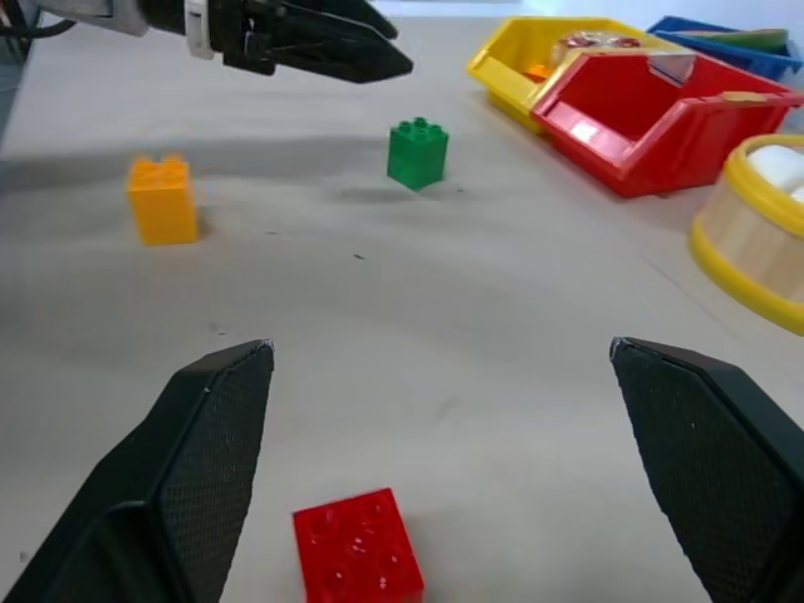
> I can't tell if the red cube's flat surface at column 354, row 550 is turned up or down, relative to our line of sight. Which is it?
up
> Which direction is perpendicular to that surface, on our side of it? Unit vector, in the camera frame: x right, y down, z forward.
[0.10, -0.72, -0.68]
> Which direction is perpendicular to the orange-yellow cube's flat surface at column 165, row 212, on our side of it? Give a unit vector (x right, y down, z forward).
[0.24, 0.67, -0.70]
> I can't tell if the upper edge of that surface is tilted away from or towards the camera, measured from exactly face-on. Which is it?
towards
